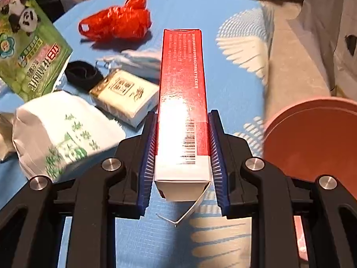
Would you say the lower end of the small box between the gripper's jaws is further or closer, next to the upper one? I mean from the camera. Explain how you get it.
Ends: lower column 184, row 201; upper column 181, row 29
Axis, upper to lower (right, down, forward): x=0.01, y=0.90, z=-0.43
Result: closer
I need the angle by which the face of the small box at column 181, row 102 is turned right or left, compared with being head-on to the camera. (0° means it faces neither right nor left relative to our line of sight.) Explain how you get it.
Normal (right, down, forward): x=-0.02, y=-0.43, z=-0.90
Result: 1° left
